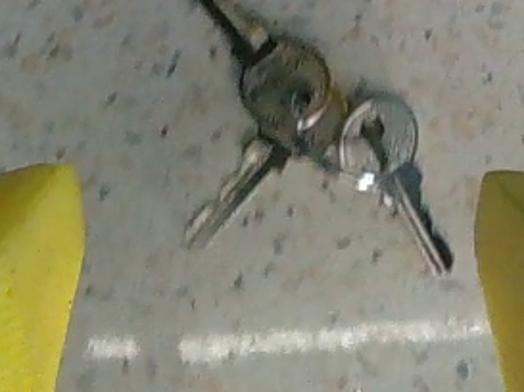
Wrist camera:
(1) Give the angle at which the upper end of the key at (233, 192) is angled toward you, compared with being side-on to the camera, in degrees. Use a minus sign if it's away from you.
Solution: 22
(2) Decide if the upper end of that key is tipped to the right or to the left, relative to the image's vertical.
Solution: right
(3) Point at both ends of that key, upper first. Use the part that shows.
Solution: (277, 140) and (188, 247)
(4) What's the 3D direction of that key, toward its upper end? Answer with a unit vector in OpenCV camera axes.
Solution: x=0.62, y=-0.70, z=-0.35
